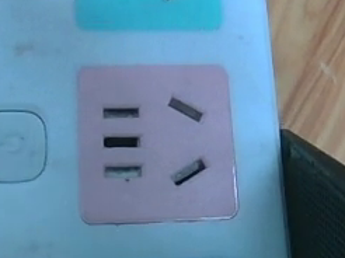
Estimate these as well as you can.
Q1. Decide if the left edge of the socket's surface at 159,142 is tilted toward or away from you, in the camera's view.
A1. toward

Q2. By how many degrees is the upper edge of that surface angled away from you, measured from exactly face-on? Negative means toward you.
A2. 8

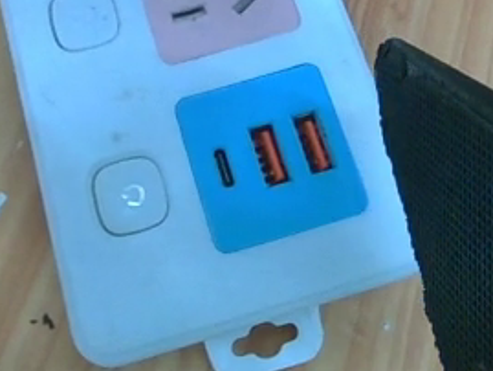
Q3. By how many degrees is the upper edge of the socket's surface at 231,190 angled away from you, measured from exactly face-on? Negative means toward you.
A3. 7

